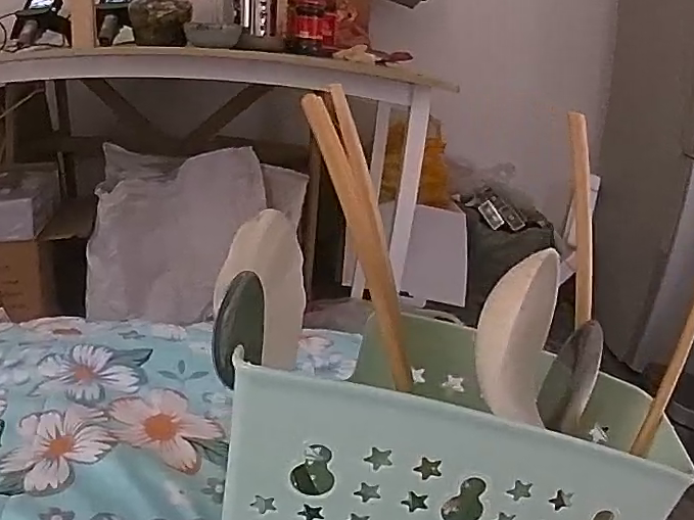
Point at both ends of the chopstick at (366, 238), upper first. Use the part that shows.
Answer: (312, 92) and (408, 390)
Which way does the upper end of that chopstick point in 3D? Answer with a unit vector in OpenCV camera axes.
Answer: [-0.27, -0.92, -0.28]
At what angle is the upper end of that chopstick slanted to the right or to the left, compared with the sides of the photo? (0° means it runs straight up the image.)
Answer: Left by 18°
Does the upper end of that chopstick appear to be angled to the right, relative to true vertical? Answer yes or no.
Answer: No
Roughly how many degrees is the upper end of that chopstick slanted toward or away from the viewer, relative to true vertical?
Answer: Toward by 1°
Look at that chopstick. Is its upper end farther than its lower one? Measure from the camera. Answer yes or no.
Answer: No
